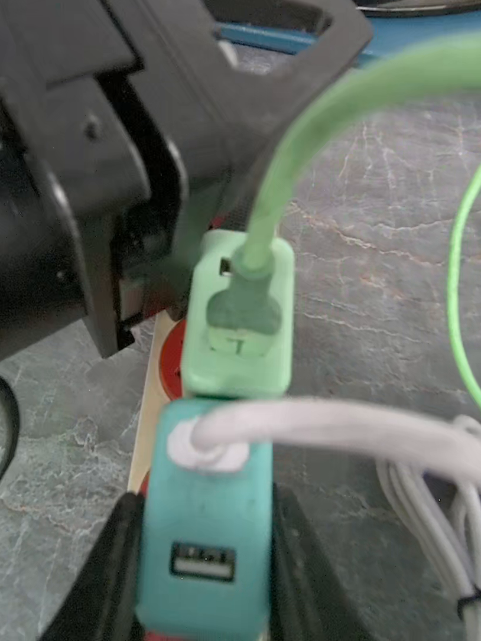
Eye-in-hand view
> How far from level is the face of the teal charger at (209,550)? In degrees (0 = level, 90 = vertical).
8 degrees.
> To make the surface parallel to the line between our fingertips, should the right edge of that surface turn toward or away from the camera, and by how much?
Turn it away from the camera by 6 degrees.
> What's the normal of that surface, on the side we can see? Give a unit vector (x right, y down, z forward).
x=-0.02, y=-0.27, z=-0.96
